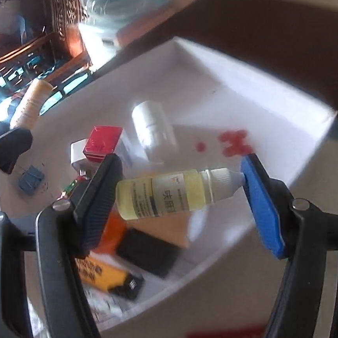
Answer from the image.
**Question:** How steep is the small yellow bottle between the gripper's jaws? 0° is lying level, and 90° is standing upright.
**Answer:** 5 degrees

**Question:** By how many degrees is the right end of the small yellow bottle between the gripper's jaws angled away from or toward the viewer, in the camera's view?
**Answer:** away by 1 degree

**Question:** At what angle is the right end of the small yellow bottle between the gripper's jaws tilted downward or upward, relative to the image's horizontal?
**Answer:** up by 12 degrees

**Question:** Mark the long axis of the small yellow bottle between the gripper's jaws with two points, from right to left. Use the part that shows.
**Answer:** (244, 178) and (116, 204)

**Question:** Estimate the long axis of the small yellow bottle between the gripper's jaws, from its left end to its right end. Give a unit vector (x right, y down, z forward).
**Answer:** x=0.98, y=-0.20, z=-0.01

